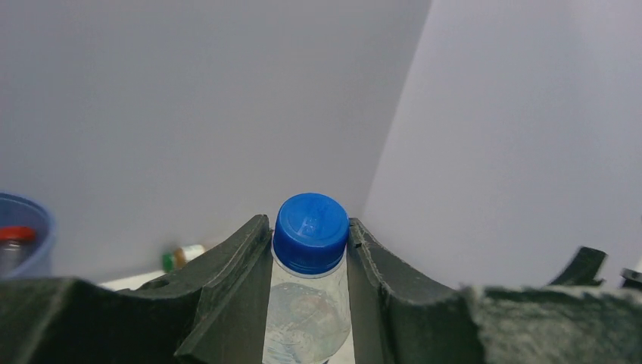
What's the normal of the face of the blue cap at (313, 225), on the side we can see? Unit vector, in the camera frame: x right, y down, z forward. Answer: (0.13, -0.73, -0.67)
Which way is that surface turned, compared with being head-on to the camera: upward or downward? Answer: Up
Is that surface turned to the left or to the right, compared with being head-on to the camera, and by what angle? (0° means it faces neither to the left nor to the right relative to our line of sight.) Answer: 8 degrees right
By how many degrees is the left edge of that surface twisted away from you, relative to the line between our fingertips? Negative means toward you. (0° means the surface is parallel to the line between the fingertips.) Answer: -7
